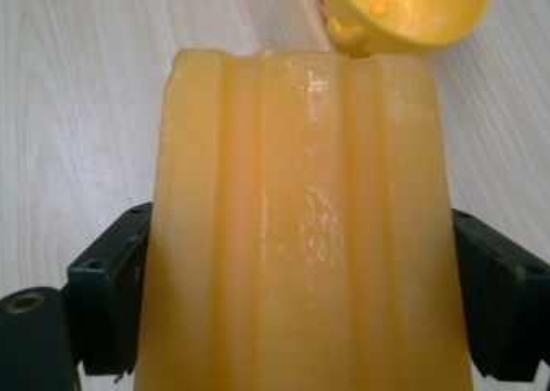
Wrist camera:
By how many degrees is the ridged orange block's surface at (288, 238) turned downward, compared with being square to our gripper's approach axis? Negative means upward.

-32

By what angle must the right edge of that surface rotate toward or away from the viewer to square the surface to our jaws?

turn it 1° away from the viewer

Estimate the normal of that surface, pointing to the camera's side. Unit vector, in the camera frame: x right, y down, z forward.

x=0.04, y=-0.25, z=-0.97

